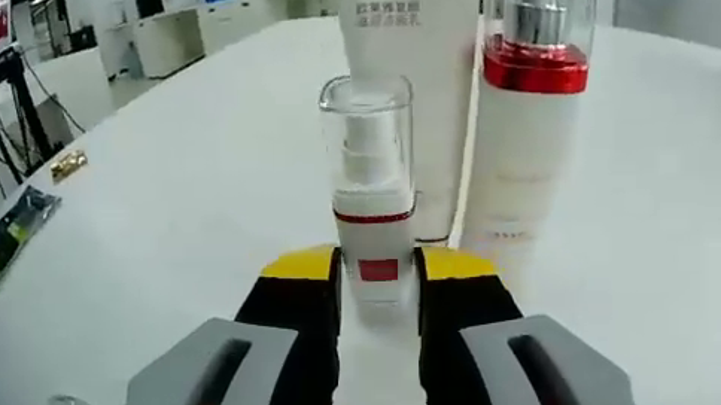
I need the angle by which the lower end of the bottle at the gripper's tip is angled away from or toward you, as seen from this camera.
38° away from me
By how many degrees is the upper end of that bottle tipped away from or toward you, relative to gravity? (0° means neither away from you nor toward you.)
9° away from me
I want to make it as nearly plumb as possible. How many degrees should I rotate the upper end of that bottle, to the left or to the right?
0°
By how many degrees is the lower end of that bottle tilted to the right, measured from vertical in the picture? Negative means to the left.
5
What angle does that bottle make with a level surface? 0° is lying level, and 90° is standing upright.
81°
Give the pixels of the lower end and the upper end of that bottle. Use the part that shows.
(x=383, y=305) and (x=364, y=74)
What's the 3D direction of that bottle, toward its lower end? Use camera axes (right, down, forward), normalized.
[0.08, 0.82, 0.56]
